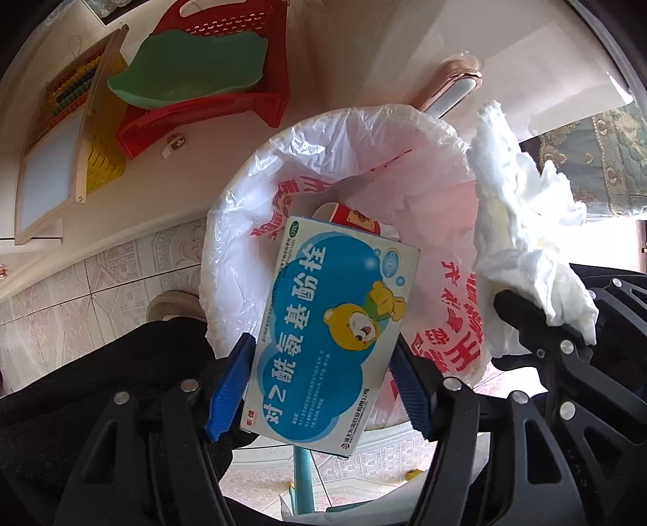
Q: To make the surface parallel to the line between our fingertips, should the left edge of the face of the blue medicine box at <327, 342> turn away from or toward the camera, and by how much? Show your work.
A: Normal (right, down, forward): [-0.05, -0.06, -1.00]
Line between the fingertips: [1.00, 0.01, 0.03]
Result: Turn it 4 deg toward the camera
